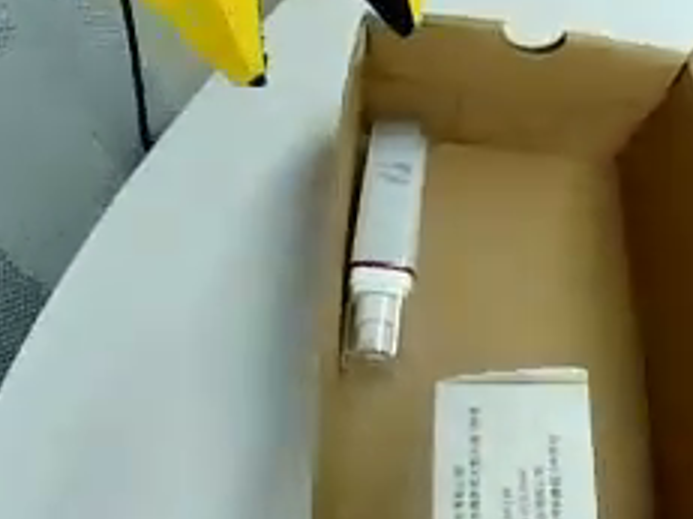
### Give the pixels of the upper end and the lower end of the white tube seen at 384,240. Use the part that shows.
399,122 and 373,359

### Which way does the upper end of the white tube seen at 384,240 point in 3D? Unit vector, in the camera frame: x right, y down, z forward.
x=0.11, y=-0.91, z=0.39

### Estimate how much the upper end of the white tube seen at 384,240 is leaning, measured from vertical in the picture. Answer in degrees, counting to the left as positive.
-6

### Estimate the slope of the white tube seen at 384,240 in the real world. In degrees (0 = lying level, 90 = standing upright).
3°

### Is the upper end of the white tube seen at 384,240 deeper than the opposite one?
Yes

